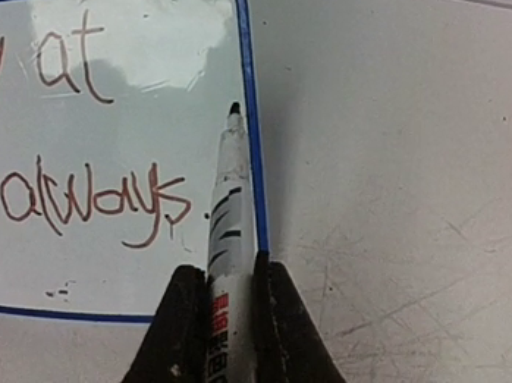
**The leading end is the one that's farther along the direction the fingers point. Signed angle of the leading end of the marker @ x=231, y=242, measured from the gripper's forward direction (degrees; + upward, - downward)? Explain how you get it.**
Ends: upper x=235, y=103; lower x=227, y=382
Axis, lower to upper (right, down, forward): (-0.02, -0.63, 0.78)
Fingers: (-0.05, -0.70, 0.72)
Result: -5

